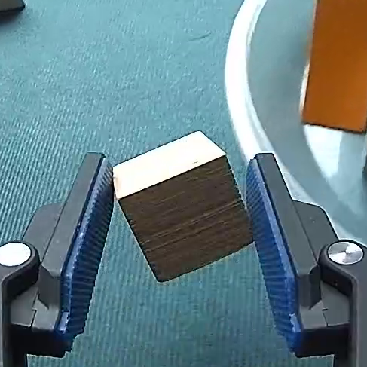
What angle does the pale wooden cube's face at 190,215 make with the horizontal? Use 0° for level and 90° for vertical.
56 degrees.
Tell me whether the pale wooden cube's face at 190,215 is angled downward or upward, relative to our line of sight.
Down.
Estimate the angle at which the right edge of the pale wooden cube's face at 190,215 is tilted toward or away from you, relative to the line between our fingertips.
10 degrees away.
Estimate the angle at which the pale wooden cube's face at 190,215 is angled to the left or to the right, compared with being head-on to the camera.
13 degrees right.
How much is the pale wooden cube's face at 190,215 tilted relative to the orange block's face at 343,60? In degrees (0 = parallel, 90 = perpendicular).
36 degrees.
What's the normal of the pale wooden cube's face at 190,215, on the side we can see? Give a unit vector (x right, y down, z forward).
(0.18, 0.38, -0.91)
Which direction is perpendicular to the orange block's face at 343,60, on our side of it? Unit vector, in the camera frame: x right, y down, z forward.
(-0.42, 0.27, -0.86)
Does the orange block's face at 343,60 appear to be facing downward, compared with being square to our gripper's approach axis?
No.
